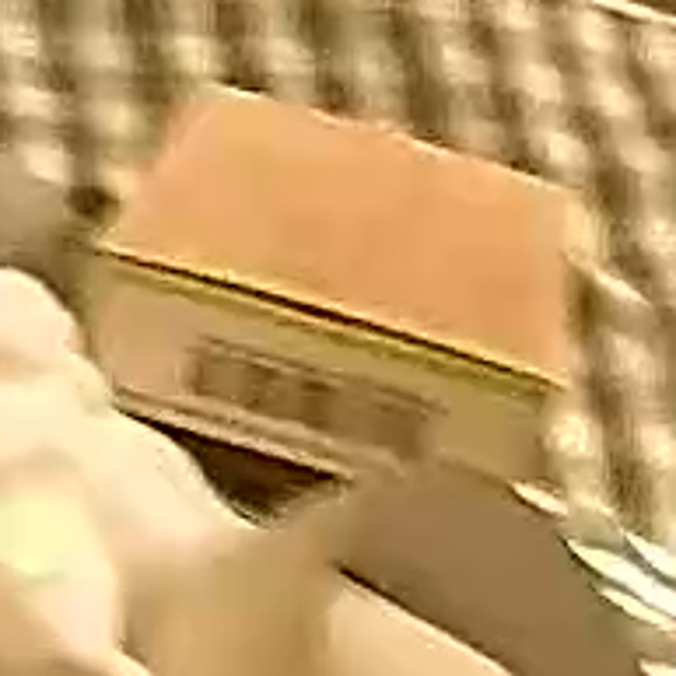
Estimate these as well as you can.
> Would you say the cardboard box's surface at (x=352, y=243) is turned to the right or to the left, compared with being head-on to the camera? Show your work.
Normal (right, down, forward): [0.25, -0.89, -0.39]
Result: Right.
